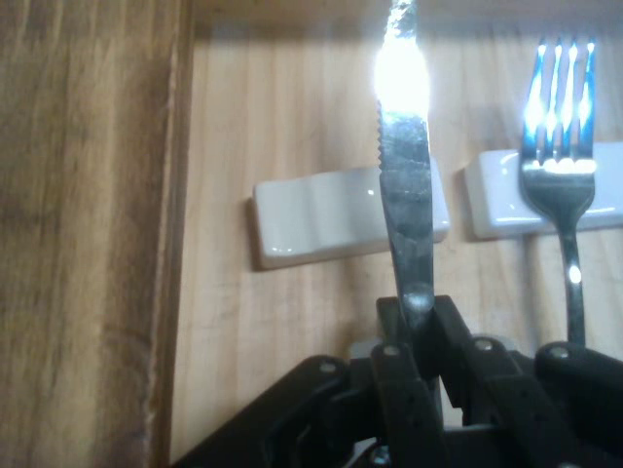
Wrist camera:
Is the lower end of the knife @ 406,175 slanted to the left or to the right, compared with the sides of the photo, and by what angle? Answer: To the right by 4 degrees.
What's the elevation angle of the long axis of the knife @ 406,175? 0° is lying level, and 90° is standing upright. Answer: 20 degrees.
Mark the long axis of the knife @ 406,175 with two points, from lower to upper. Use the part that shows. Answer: 418,339 and 395,0
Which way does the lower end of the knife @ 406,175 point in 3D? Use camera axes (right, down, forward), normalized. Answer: [0.08, 0.99, 0.07]
